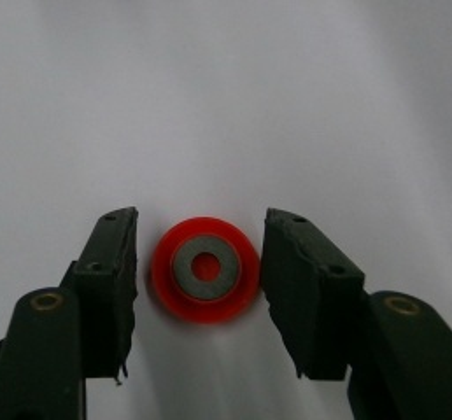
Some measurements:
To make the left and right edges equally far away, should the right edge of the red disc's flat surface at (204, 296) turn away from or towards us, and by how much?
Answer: turn it towards us by 5°
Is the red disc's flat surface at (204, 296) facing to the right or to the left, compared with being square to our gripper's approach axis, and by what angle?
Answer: left by 2°
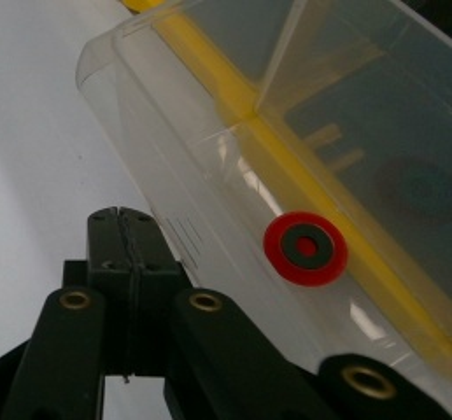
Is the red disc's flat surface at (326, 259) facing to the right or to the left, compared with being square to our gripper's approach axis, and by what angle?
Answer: left by 28°
